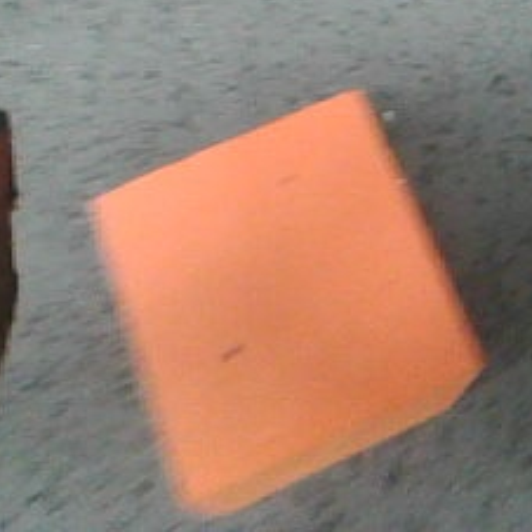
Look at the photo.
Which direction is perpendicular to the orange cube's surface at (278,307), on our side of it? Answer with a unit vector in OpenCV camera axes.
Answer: (-0.05, -0.26, -0.96)
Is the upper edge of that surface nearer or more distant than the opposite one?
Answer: more distant
